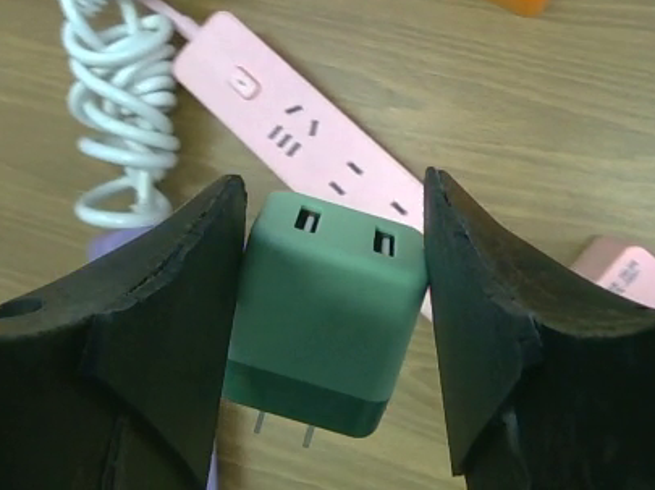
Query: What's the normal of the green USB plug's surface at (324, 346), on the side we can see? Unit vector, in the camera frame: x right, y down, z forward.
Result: (-0.13, 0.43, -0.89)
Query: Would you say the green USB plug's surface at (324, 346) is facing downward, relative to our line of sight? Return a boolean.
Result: true
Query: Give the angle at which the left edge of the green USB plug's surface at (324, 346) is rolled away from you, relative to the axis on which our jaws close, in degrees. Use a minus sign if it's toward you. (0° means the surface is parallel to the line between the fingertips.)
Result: 5
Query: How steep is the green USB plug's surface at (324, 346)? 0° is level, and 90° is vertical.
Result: 24°
